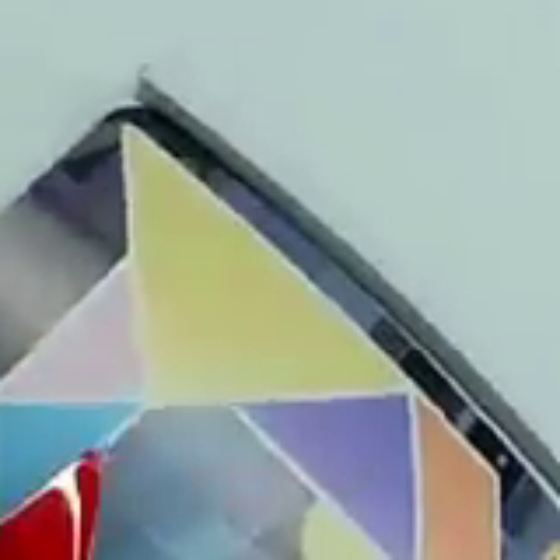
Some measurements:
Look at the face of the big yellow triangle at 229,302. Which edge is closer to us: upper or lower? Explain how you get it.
Normal (right, down, forward): [0.32, -0.34, -0.88]
Result: The lower edge
